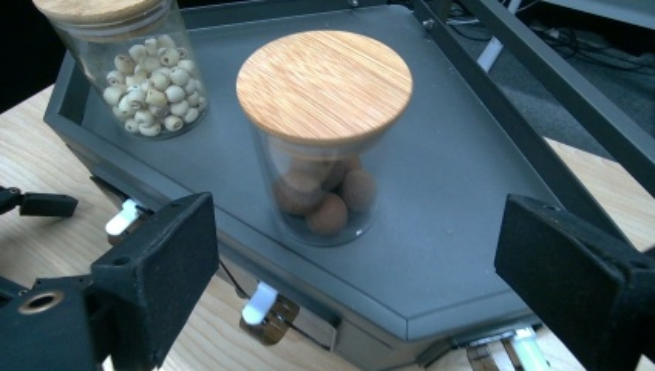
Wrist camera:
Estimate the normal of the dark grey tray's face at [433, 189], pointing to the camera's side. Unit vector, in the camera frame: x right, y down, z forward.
(0.01, -0.59, -0.81)
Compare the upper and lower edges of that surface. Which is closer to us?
lower
